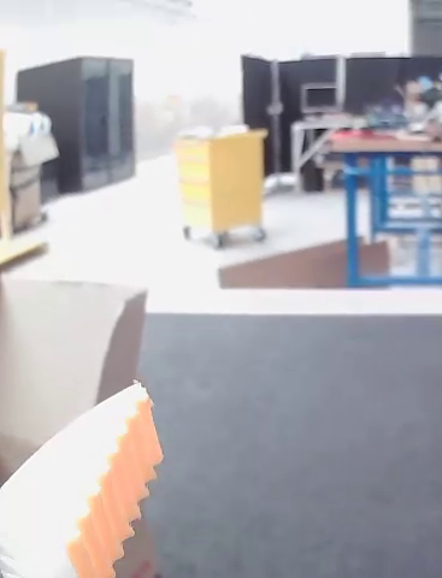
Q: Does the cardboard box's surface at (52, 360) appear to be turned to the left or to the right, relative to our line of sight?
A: to the left
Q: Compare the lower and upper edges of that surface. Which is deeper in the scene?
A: the upper edge
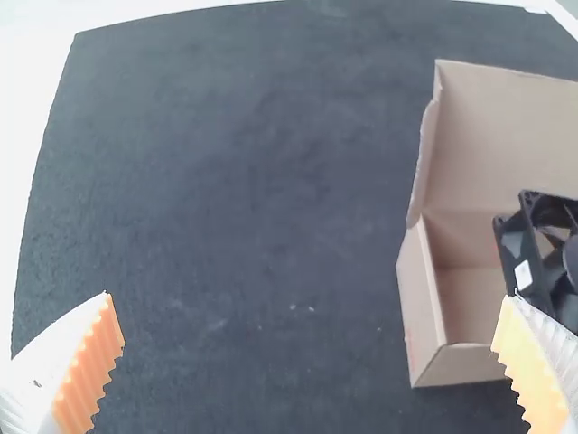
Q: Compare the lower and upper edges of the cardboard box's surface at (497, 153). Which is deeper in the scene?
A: the lower edge
